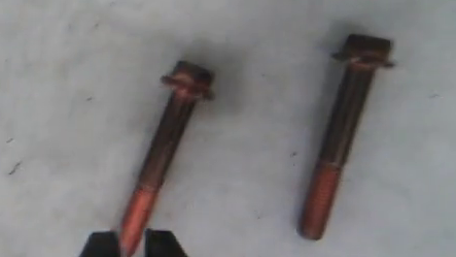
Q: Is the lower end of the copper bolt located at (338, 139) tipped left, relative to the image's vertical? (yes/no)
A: yes
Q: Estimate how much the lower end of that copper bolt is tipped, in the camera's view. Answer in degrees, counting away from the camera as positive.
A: 8
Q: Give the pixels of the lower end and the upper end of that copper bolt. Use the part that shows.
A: (307, 238) and (370, 36)
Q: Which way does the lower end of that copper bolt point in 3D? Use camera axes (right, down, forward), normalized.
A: (-0.25, 0.95, 0.16)
